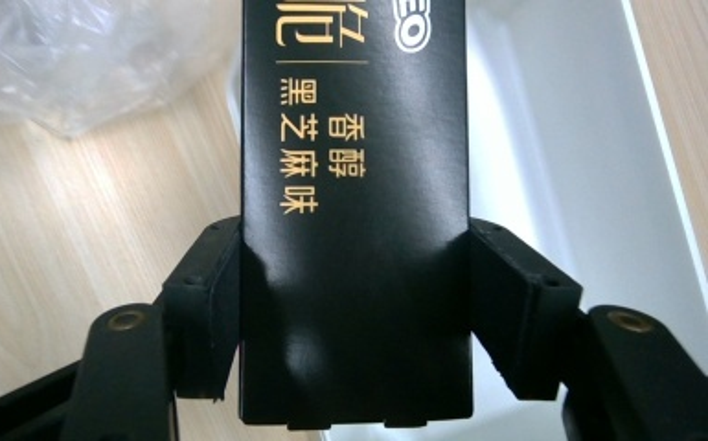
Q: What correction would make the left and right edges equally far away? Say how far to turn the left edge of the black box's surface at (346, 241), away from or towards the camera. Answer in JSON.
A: {"turn": "away", "degrees": 7}
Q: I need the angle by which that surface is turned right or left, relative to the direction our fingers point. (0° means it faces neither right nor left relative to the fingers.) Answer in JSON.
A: {"direction": "right", "degrees": 3}
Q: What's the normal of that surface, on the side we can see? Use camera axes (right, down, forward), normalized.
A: x=0.14, y=-0.04, z=-0.99
